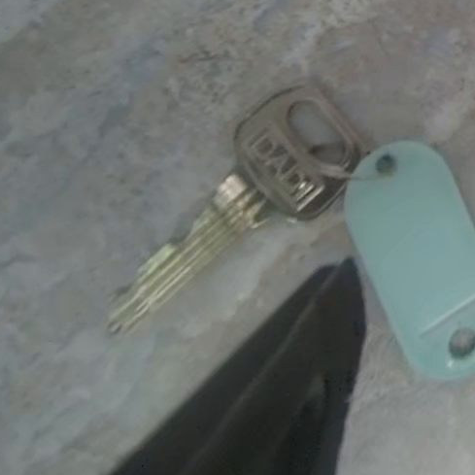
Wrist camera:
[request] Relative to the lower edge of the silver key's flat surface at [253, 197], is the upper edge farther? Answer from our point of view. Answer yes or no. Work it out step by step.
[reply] Normal (right, down, forward): [-0.24, 0.24, -0.94]
Result: no
